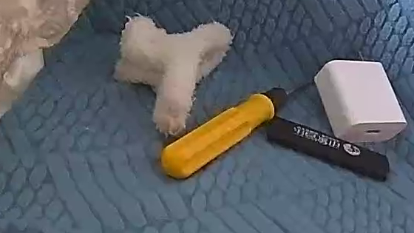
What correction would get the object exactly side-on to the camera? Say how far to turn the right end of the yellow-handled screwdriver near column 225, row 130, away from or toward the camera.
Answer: Turn it toward the camera by 46 deg.
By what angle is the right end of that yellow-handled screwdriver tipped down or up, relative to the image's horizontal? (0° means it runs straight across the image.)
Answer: Up by 33 deg.
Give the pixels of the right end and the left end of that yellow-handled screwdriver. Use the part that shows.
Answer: column 287, row 91 and column 163, row 170
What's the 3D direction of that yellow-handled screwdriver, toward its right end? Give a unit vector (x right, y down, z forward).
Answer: (0.62, -0.37, 0.69)
